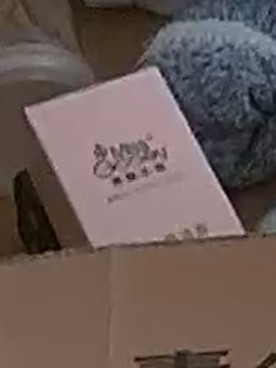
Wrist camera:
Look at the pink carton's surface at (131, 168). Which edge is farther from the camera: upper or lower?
Upper.

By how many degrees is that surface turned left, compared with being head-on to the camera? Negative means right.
-7

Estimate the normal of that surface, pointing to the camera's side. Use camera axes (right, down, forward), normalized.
x=0.11, y=-0.53, z=-0.84

